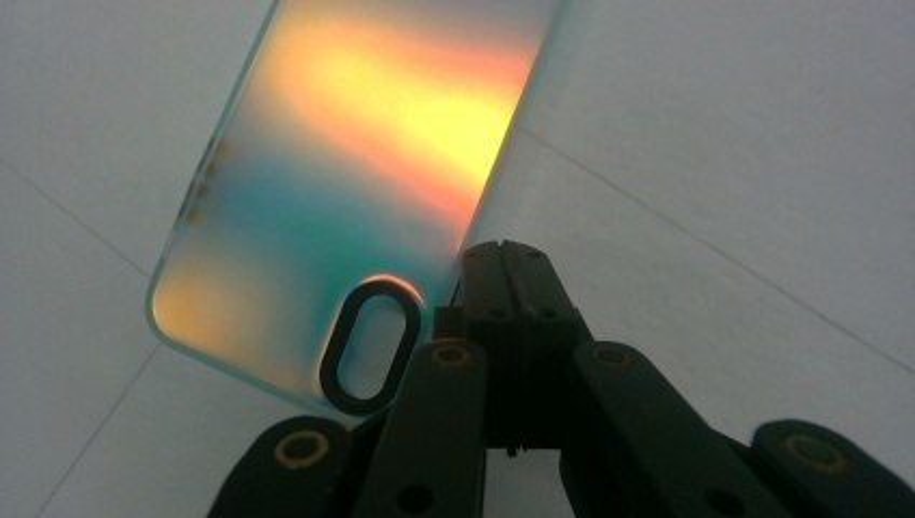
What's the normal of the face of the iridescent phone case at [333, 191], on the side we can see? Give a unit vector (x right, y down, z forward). [-0.09, -0.09, -0.99]
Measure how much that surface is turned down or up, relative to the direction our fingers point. up by 23 degrees
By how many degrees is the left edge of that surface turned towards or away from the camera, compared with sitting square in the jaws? away by 6 degrees
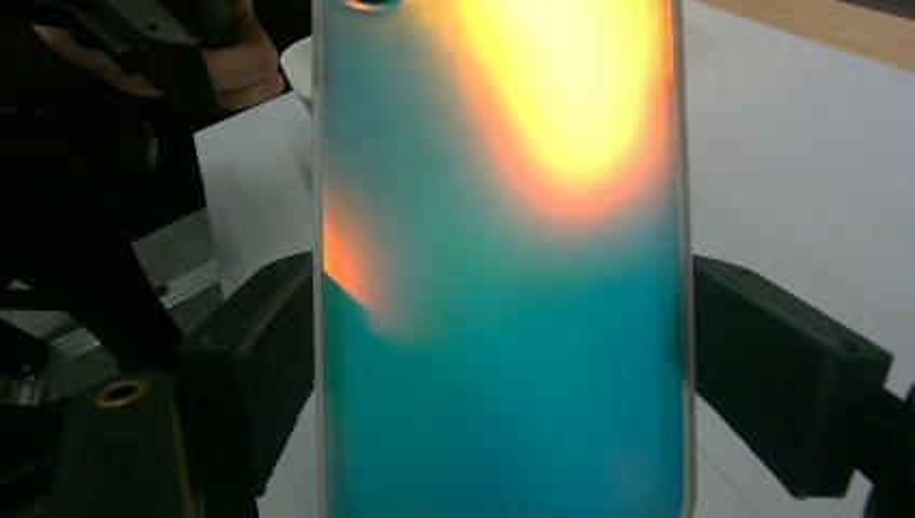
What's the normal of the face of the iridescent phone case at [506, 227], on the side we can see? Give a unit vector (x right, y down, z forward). [0.06, -0.07, -1.00]
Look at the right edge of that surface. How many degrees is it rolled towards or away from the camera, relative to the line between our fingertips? away by 3 degrees
